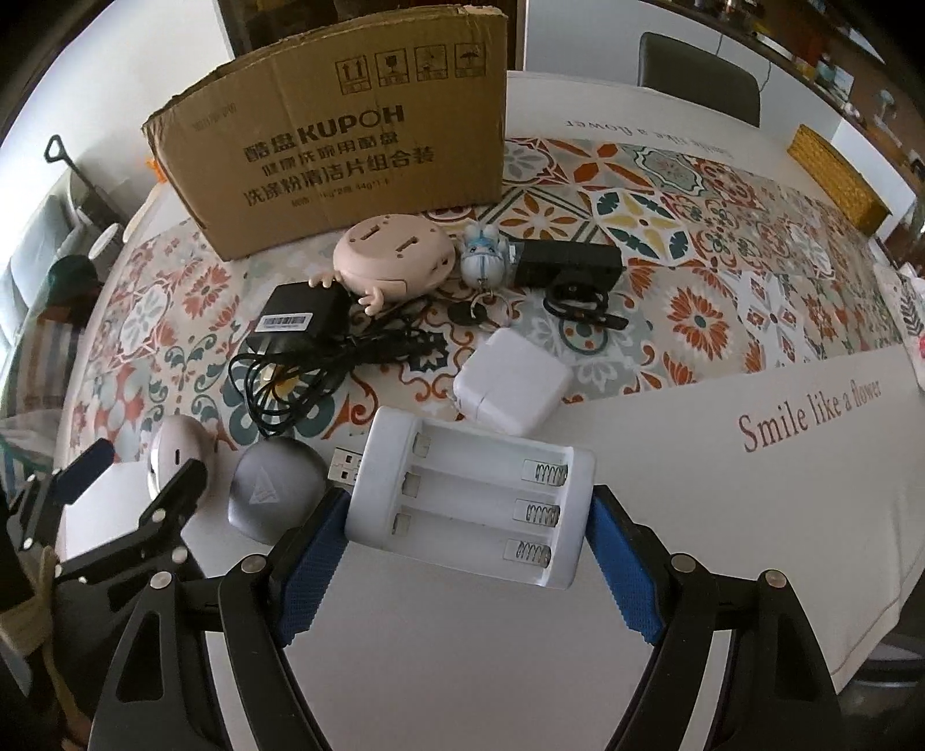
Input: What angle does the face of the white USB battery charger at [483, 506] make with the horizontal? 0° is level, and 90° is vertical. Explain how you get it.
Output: Normal (right, down, forward): x=-0.01, y=-0.38, z=-0.92
Up: x=-0.04, y=-0.44, z=-0.90
Result: 4°
